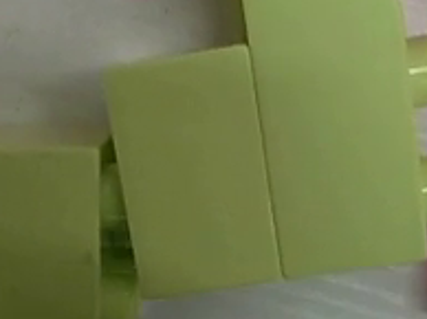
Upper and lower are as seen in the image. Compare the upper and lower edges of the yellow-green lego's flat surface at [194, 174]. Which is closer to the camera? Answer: the upper edge
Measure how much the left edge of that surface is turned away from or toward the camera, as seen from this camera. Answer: away from the camera by 2°
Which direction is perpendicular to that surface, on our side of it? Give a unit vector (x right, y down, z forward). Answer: [-0.02, 0.13, -0.99]
